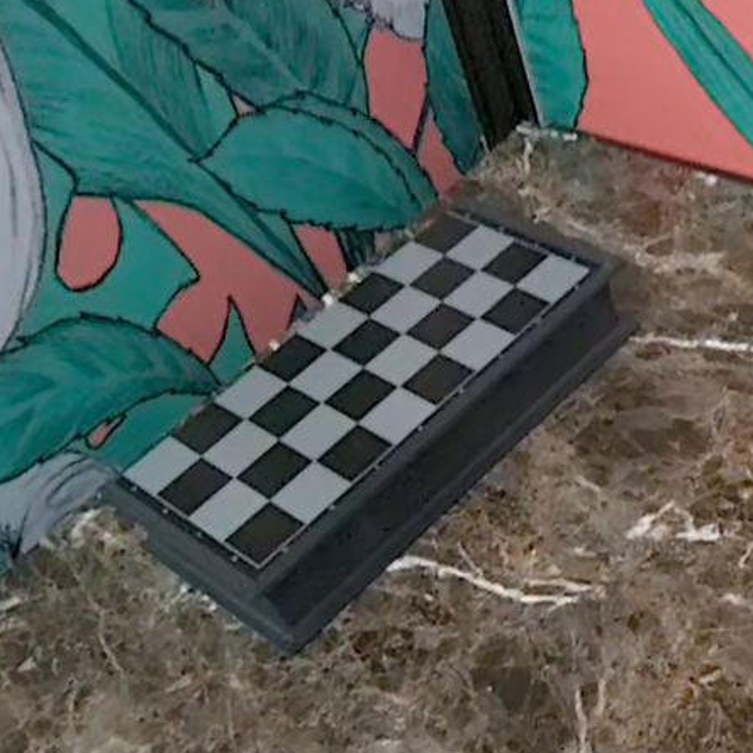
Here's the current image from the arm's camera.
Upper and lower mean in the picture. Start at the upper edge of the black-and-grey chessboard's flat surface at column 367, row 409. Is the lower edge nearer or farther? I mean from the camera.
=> Nearer.
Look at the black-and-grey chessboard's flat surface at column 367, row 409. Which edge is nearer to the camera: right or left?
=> The right edge.
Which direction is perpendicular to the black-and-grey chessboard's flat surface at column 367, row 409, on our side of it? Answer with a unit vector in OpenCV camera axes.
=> x=-0.34, y=-0.75, z=-0.56
